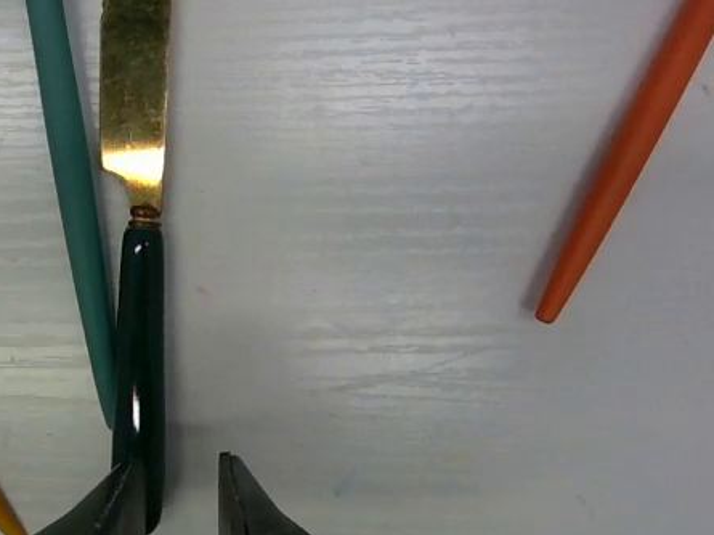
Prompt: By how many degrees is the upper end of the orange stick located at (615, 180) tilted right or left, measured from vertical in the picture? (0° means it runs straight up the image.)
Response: right by 27°

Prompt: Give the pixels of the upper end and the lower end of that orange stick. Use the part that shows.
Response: (710, 0) and (544, 322)

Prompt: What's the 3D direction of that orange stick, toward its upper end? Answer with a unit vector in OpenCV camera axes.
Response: x=0.37, y=-0.93, z=-0.02

